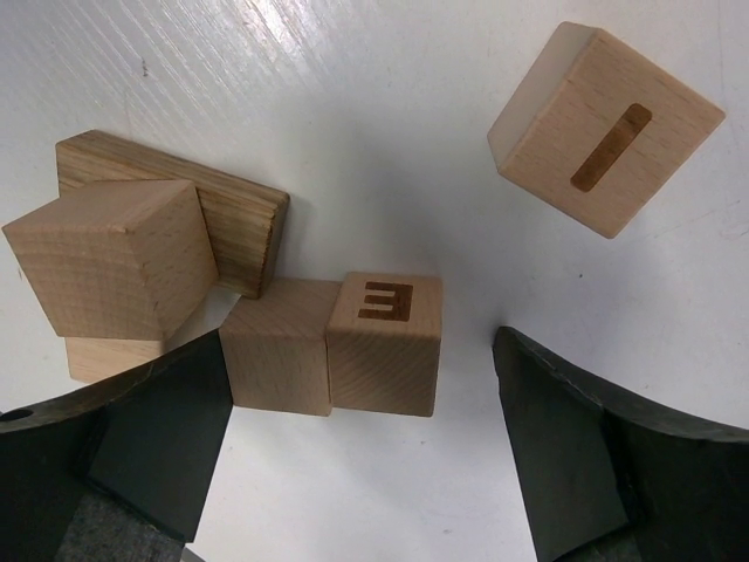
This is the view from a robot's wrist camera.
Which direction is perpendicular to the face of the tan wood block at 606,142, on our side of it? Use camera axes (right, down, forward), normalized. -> [-0.12, 0.52, -0.85]
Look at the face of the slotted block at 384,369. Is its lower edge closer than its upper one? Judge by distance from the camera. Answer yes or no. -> No
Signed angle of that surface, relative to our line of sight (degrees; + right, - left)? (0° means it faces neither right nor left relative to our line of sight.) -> -6
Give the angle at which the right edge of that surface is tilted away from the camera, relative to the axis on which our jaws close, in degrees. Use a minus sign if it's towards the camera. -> -4
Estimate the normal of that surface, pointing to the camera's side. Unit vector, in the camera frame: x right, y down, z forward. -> [-0.10, 0.48, -0.87]
